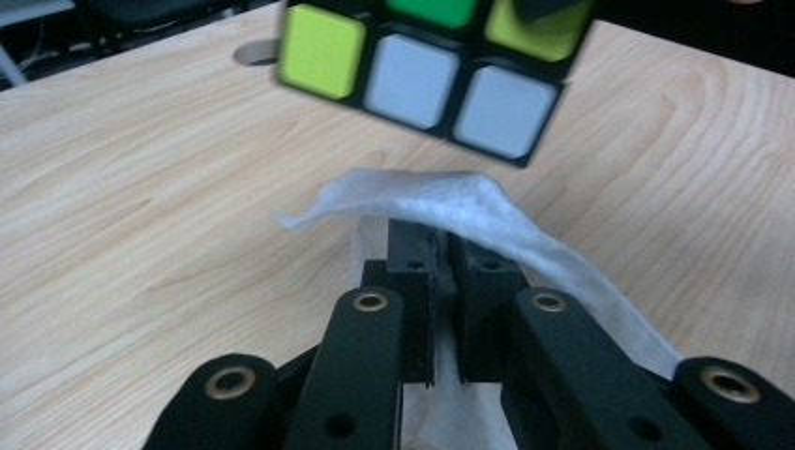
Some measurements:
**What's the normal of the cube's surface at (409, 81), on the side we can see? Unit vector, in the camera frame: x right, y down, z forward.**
[-0.19, 0.48, -0.86]

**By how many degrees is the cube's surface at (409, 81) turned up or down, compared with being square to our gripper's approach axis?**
12° down

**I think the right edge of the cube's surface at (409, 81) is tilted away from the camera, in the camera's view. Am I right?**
no

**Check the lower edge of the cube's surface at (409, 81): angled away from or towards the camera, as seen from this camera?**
away from the camera

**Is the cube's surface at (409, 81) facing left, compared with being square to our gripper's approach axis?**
yes

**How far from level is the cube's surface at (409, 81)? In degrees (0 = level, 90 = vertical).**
71°

